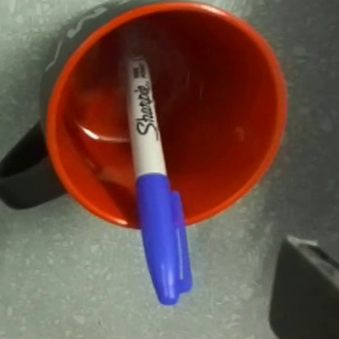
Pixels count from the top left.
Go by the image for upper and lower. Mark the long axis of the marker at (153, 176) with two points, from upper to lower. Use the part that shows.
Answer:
(131, 50) and (174, 304)
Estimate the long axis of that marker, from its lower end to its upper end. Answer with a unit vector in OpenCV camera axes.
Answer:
(-0.16, -0.88, 0.45)
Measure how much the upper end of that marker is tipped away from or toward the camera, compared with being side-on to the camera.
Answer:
Away by 27 degrees.
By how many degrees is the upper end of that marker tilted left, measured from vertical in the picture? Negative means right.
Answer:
10
